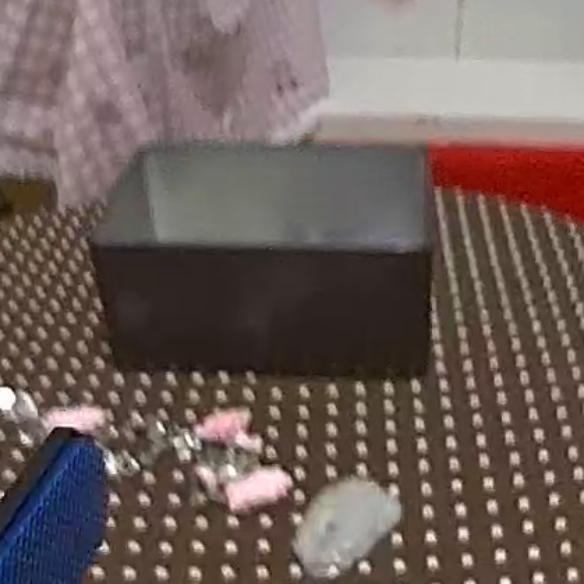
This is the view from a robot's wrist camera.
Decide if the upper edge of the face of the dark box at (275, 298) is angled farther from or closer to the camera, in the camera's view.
closer to the camera
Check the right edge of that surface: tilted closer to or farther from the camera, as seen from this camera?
closer to the camera
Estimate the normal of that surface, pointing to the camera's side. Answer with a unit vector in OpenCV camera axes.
[-0.12, 0.60, -0.79]
